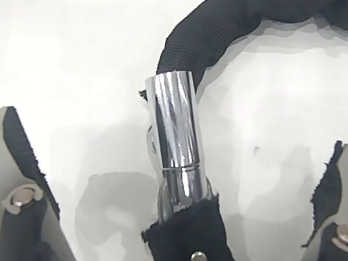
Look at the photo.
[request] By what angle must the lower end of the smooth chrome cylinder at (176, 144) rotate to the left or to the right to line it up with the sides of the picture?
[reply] turn it left by 7 deg
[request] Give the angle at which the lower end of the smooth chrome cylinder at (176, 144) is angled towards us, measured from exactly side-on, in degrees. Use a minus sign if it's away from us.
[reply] 4
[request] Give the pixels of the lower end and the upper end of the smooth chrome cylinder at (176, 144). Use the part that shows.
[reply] (185, 218) and (167, 72)
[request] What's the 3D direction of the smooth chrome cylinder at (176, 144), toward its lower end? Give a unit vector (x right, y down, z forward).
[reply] (0.12, 0.99, -0.10)
